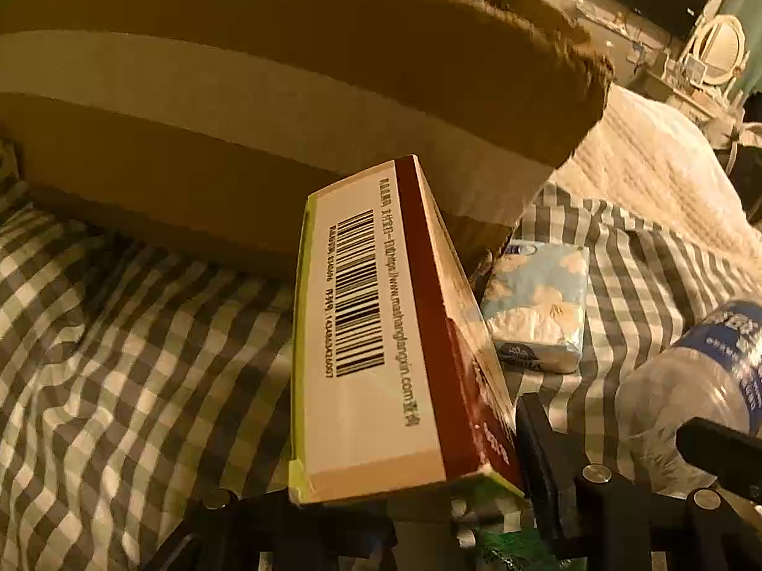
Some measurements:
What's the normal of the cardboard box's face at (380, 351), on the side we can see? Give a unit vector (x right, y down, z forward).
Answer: [-0.41, -0.56, -0.72]
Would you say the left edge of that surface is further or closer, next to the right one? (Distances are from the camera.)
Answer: further
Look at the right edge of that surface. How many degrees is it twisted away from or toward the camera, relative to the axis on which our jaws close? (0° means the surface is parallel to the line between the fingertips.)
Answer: toward by 15°
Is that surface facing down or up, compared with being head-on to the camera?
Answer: up
